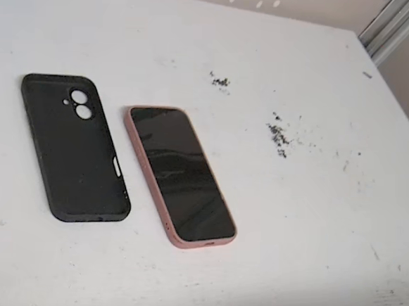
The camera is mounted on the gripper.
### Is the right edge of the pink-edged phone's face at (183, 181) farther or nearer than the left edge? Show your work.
Normal (right, down, forward): (0.51, -0.62, -0.59)
Result: Farther.

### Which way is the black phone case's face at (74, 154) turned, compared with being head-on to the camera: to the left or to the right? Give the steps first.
Normal (right, down, forward): (0.50, -0.64, -0.58)
Result: Right.

